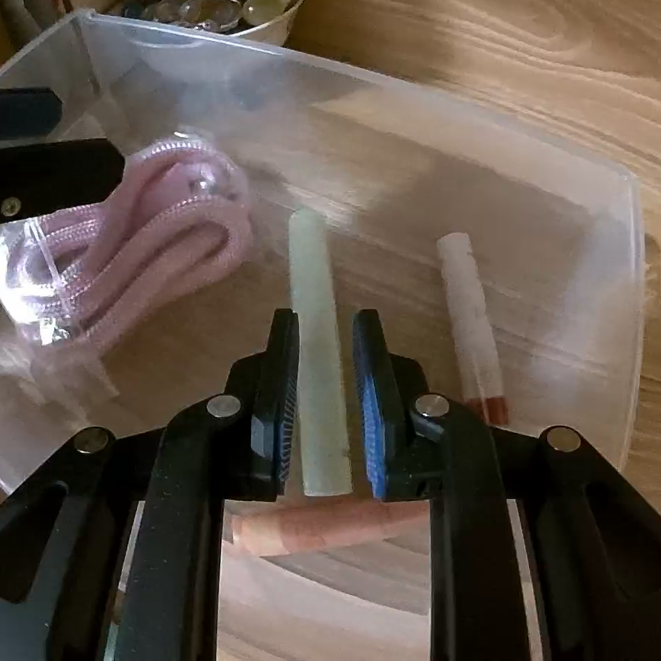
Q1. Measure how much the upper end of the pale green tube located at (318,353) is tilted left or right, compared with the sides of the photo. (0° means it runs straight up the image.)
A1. 5° left

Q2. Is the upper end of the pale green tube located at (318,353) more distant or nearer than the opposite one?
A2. more distant

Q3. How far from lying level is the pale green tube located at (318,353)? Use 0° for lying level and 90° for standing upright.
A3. 1°

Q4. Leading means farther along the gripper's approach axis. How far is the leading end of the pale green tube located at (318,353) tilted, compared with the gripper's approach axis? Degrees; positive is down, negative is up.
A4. -39

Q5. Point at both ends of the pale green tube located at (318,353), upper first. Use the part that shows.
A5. (306,208) and (331,496)

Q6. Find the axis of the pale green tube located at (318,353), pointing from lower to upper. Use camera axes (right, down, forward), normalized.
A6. x=-0.09, y=-0.93, z=0.36

